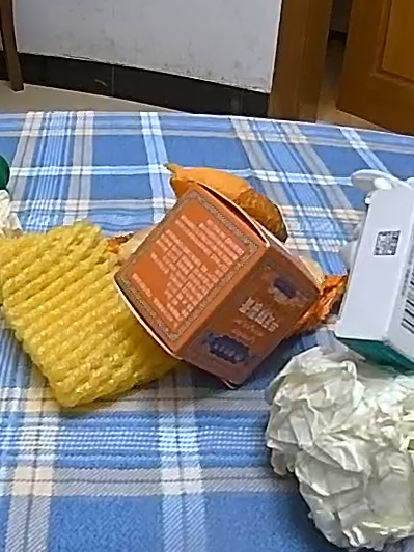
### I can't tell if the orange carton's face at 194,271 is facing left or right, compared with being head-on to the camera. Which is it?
left

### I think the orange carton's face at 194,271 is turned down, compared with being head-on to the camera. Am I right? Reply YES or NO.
NO

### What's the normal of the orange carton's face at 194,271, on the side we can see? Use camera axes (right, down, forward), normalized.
[-0.51, -0.37, -0.78]

